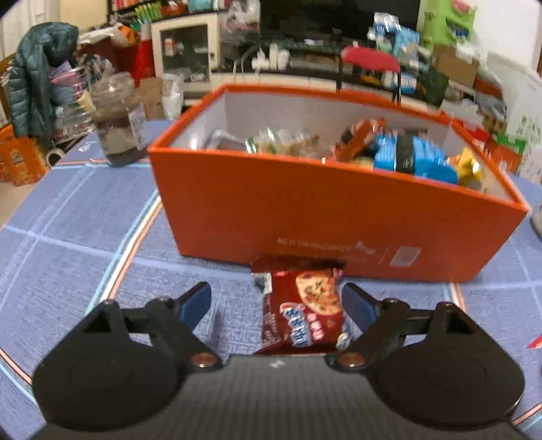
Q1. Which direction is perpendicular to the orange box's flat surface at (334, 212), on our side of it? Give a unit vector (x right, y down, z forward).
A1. (-0.14, 0.69, -0.71)

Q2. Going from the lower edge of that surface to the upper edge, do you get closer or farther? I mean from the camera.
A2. closer

